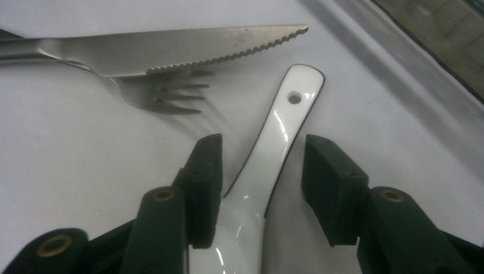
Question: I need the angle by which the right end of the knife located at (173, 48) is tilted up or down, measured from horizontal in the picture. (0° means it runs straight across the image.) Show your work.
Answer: Ends: right (307, 37); left (0, 61)
Result: Up by 4°.

